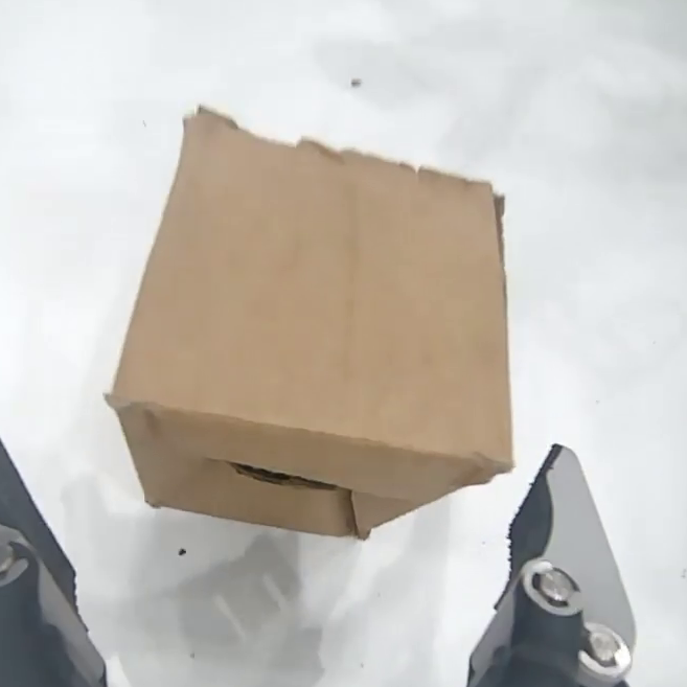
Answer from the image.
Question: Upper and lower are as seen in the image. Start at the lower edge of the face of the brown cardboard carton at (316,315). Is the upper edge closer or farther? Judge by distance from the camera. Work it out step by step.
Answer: Normal (right, down, forward): [0.24, -0.54, -0.81]
Result: farther

